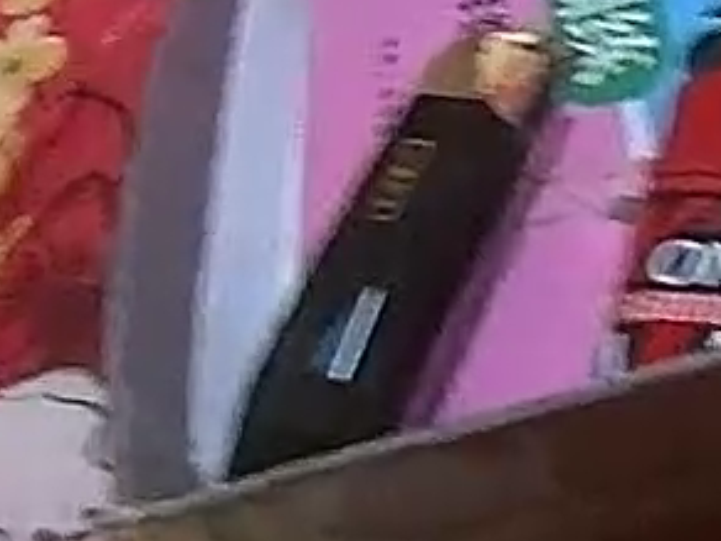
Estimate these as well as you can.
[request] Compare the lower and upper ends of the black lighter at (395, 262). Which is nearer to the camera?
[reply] Lower.
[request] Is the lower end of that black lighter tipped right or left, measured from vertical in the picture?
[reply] Left.
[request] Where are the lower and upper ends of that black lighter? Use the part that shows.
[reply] (272, 502) and (534, 31)
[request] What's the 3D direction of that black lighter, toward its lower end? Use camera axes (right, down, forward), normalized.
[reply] [-0.43, 0.73, -0.53]
